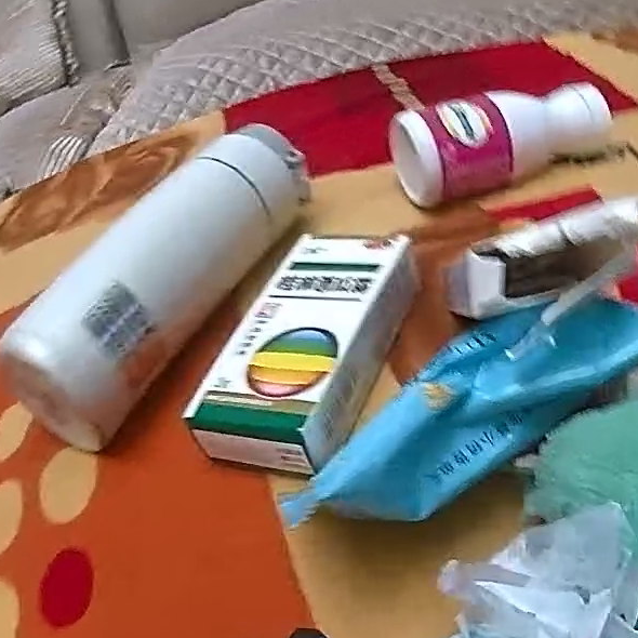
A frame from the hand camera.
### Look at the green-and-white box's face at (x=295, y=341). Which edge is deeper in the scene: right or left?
left

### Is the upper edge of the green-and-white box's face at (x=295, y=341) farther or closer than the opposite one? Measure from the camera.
farther

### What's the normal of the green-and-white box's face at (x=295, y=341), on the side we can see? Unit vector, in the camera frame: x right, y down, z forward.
x=-0.27, y=-0.74, z=-0.61

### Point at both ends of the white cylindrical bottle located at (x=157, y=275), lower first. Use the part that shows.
(x=36, y=418) and (x=294, y=147)

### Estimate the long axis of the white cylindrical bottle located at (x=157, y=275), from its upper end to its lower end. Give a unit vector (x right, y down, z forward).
x=-0.50, y=0.65, z=-0.58

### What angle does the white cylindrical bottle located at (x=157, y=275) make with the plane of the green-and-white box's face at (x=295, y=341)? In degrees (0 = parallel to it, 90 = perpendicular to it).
1°

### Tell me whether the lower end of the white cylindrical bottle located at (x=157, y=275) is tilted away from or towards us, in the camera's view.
towards

